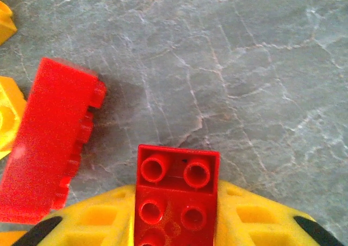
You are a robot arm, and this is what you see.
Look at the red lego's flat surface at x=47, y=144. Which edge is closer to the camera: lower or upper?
the upper edge

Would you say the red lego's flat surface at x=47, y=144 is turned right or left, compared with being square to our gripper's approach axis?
right

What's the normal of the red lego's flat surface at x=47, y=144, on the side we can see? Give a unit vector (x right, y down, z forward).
x=0.31, y=0.27, z=-0.91

